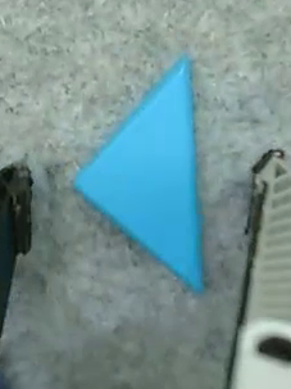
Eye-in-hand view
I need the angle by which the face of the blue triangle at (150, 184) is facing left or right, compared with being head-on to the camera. Right by 1 deg
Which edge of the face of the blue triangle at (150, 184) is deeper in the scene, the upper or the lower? The lower edge
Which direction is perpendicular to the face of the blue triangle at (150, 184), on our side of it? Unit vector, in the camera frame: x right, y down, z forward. x=0.02, y=0.25, z=-0.97
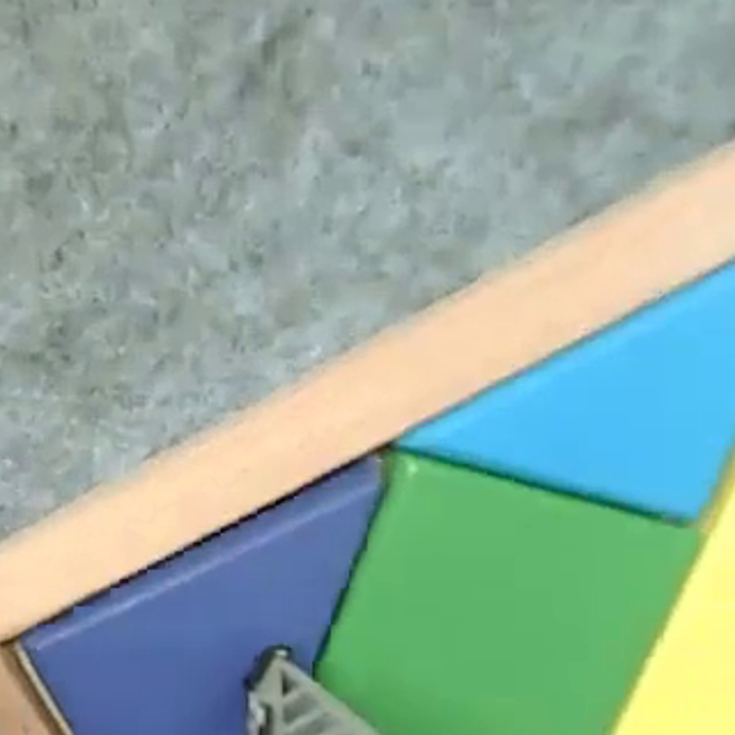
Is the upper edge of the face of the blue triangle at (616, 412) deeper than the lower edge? No
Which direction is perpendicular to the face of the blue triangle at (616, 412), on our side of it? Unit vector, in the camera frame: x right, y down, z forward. x=0.24, y=0.11, z=-0.97
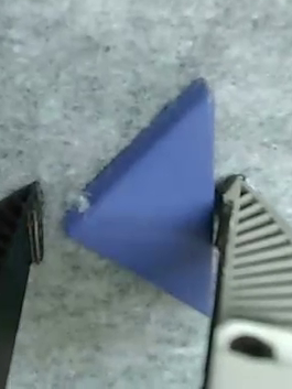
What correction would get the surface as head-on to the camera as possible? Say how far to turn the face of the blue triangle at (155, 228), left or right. Turn it left by 8 deg
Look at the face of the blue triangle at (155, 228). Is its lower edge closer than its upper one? No
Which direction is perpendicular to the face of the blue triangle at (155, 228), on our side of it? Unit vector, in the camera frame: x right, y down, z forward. x=0.09, y=0.66, z=-0.75
